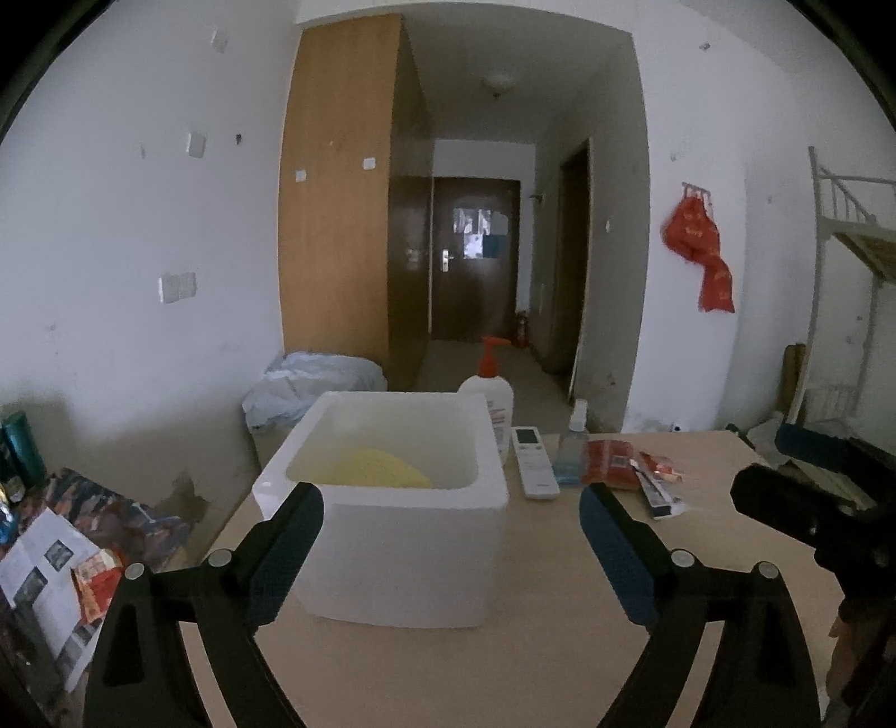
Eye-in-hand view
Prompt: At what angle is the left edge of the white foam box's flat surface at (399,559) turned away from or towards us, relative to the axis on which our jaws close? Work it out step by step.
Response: Normal (right, down, forward): x=-0.02, y=0.31, z=-0.95
Line between the fingertips: x=1.00, y=0.01, z=0.01
Result: away by 2 degrees

